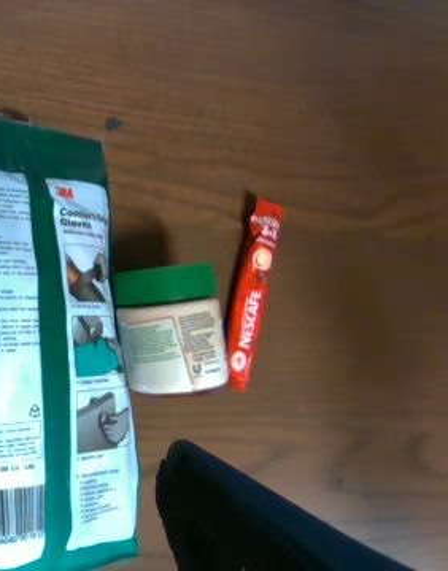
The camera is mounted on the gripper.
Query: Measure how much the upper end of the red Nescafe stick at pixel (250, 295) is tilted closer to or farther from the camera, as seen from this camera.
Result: 10° farther from the camera
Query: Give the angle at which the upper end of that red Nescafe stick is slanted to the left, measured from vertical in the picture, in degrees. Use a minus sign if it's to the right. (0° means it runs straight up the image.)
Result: -10
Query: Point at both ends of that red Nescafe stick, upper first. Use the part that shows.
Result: (267, 199) and (232, 389)
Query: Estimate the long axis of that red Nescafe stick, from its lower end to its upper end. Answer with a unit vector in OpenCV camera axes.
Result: (0.16, -0.97, 0.18)
